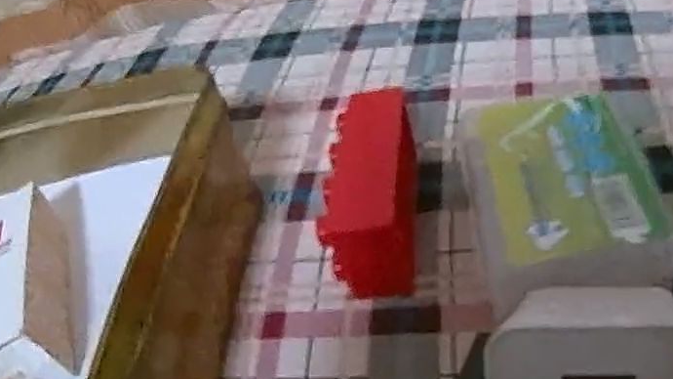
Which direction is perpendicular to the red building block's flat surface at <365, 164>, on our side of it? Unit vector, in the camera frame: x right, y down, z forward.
[-0.28, -0.71, -0.65]
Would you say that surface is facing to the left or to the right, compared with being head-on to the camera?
left
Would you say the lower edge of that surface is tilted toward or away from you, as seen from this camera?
toward
